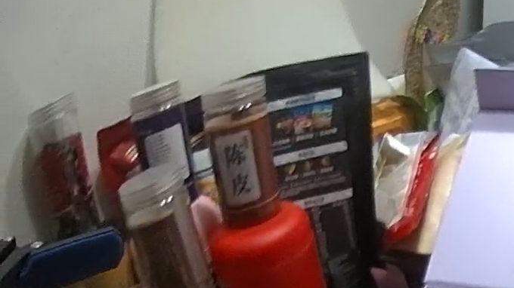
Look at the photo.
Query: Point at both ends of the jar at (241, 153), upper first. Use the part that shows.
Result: (232, 81) and (255, 223)
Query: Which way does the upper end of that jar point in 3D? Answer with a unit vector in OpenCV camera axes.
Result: (-0.20, -0.96, -0.18)
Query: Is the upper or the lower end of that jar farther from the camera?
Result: lower
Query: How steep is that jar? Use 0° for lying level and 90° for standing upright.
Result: 88 degrees
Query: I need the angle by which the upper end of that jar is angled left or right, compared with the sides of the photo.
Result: 9 degrees left
